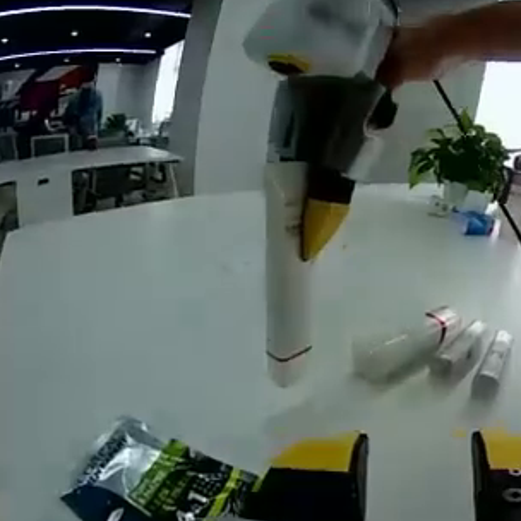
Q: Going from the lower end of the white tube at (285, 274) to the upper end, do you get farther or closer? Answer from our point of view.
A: Closer.
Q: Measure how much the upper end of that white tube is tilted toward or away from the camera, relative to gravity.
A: 1 degree toward.
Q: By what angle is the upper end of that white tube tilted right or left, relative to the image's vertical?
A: 3 degrees left.
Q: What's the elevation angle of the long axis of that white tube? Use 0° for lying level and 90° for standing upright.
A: 85 degrees.
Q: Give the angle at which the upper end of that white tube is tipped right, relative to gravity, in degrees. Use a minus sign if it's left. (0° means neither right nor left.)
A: -5
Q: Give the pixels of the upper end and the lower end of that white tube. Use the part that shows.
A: (284, 163) and (294, 384)
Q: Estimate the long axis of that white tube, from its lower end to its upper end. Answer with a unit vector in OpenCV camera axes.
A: [-0.07, -0.93, -0.37]
